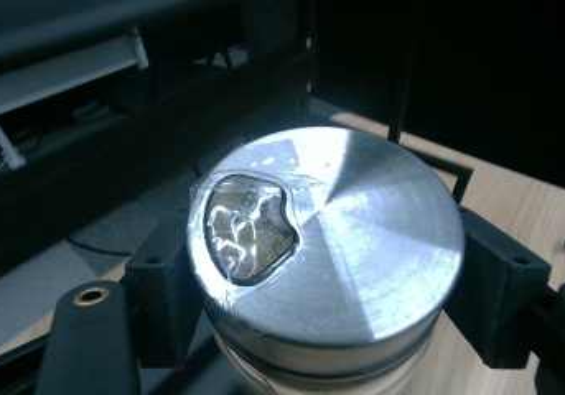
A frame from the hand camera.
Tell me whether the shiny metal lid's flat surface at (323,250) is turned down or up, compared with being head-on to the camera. Up.
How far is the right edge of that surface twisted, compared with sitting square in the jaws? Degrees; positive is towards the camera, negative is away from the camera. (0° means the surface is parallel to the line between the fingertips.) 1
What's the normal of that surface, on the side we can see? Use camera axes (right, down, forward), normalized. (-0.03, -0.65, -0.76)
